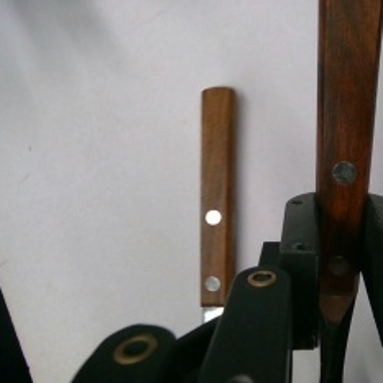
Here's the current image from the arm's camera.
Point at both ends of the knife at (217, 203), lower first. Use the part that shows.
(215, 321) and (219, 87)

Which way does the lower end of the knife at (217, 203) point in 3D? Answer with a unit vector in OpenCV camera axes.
(-0.03, 0.98, -0.20)

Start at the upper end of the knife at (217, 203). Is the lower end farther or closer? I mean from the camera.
closer

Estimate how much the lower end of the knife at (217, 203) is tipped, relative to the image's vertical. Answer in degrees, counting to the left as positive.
1

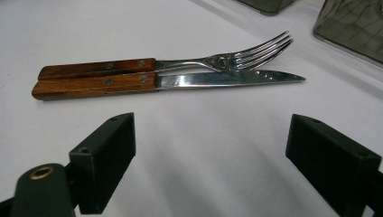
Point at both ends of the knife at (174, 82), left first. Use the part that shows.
(31, 90) and (304, 75)

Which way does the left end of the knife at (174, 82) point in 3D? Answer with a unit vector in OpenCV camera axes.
(-1.00, 0.05, 0.02)

